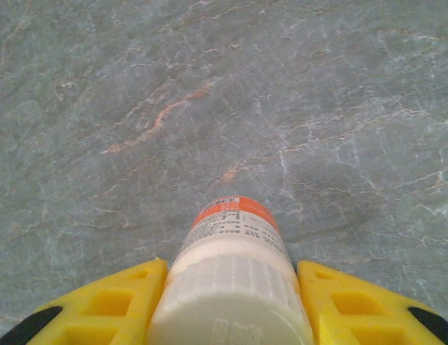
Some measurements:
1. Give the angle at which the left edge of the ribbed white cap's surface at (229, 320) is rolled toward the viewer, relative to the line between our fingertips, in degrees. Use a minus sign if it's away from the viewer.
-4
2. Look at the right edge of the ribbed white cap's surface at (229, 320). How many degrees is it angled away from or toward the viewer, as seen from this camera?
5 degrees toward the viewer
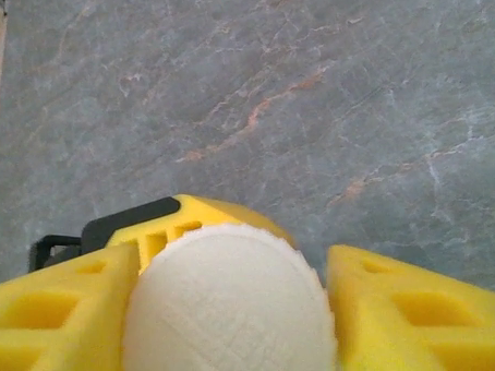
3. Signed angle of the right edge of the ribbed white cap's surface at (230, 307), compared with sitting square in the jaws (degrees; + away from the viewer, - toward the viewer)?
-6
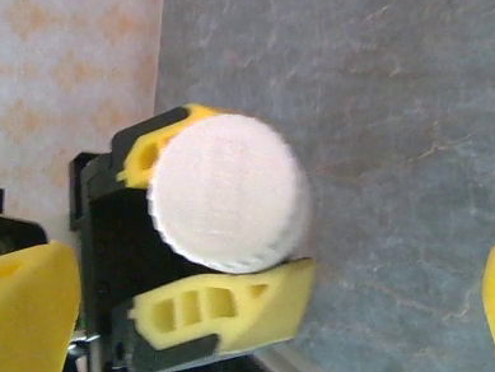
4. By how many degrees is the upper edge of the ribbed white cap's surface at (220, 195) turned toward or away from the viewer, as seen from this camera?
5 degrees away from the viewer
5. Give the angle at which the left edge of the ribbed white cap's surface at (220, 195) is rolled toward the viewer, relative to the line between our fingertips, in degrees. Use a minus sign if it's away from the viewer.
-4
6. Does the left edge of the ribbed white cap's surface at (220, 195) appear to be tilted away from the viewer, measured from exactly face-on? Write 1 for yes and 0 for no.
1
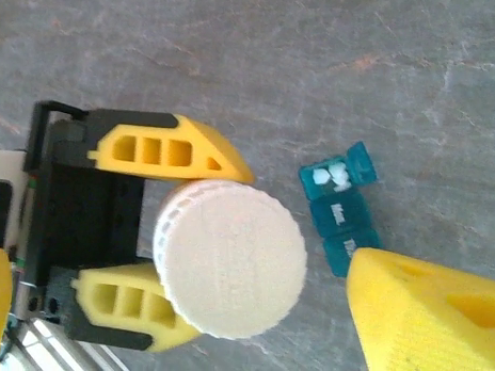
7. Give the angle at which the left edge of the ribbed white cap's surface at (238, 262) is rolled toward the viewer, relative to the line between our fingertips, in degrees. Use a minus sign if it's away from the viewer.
1
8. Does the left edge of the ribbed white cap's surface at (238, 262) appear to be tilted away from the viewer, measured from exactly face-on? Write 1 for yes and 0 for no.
0
